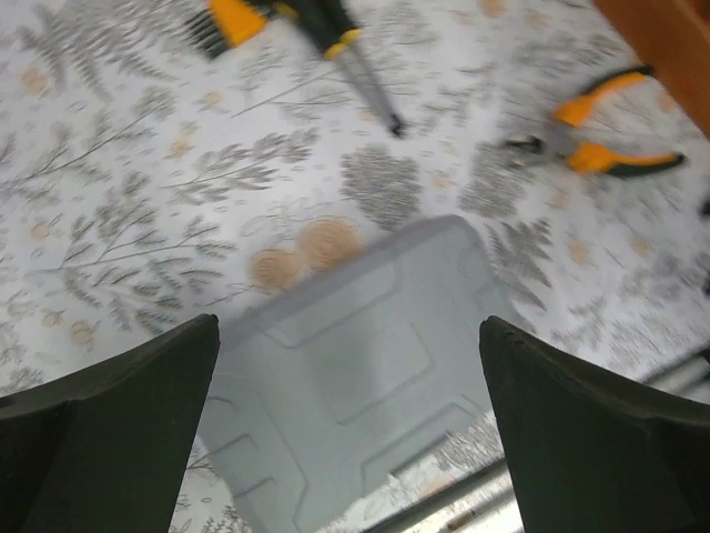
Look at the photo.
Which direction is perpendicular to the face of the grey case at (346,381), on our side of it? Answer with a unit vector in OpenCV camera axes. x=0.19, y=-0.13, z=-0.97
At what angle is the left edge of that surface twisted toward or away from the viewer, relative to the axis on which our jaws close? 11 deg toward
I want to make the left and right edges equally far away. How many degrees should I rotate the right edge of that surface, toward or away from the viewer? Turn it 10 deg toward the viewer
